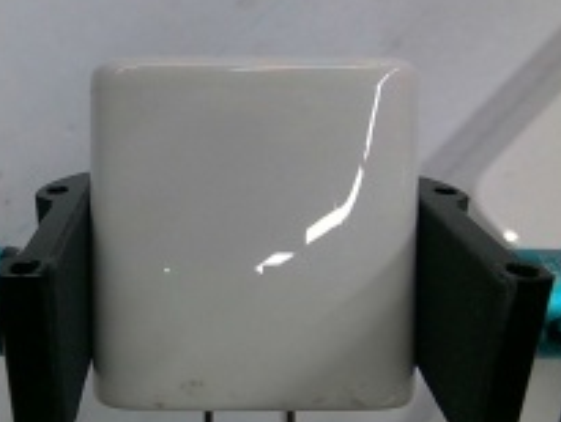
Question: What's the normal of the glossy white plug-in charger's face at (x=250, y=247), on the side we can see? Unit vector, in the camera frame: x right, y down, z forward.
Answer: (0.12, 0.08, -0.99)

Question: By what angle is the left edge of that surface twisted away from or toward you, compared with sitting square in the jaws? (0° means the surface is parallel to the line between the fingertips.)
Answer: Away by 2°.

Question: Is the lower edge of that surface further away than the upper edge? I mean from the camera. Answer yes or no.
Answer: Yes.

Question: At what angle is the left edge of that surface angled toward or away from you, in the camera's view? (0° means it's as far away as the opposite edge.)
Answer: Toward by 4°.

